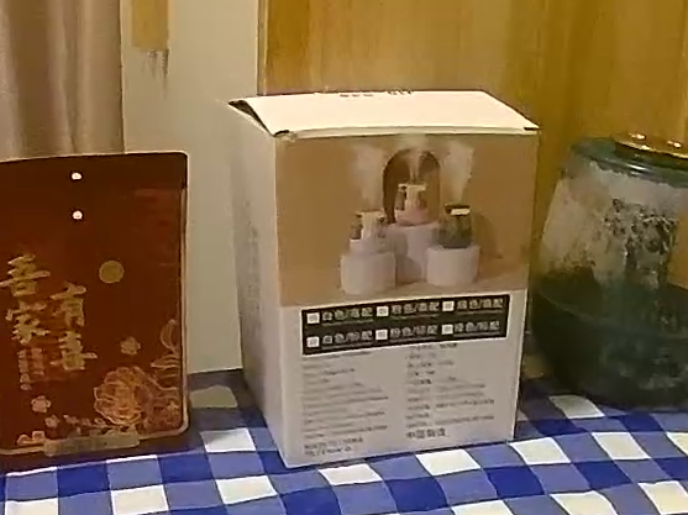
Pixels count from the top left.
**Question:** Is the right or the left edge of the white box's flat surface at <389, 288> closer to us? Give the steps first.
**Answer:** Normal (right, down, forward): x=0.26, y=0.28, z=-0.93
Result: left

